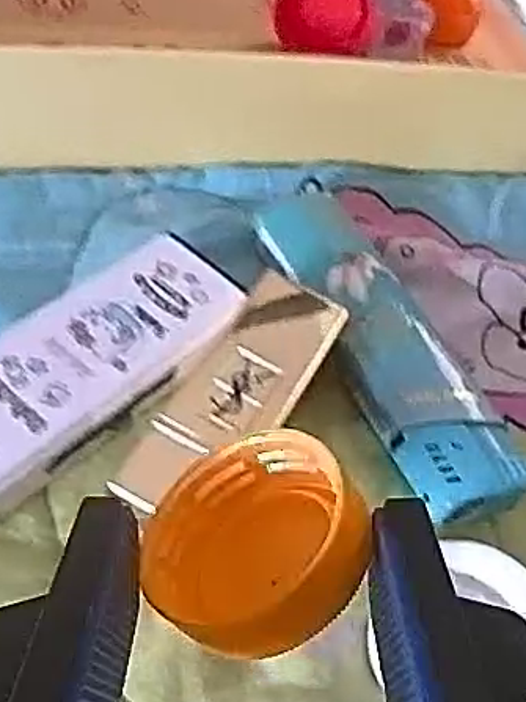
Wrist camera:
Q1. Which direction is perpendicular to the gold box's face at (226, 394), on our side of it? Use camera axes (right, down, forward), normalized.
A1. x=0.15, y=-0.70, z=-0.70

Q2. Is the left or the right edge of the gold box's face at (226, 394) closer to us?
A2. Left.

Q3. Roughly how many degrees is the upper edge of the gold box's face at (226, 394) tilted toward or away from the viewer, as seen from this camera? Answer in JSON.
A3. {"direction": "away", "degrees": 42}

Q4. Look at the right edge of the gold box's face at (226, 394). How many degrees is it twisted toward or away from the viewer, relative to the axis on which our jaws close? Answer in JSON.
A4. {"direction": "away", "degrees": 8}

